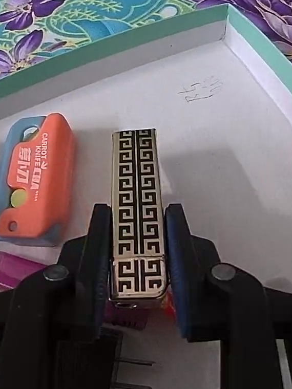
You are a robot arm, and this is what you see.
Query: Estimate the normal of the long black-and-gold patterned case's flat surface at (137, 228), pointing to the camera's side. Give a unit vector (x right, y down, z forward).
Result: x=-0.03, y=-0.50, z=-0.87
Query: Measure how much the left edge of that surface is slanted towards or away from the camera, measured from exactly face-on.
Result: 4° away
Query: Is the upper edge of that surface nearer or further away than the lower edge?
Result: further away
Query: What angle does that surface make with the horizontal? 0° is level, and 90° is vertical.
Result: 10°
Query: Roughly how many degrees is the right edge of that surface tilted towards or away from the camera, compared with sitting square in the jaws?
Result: 4° towards
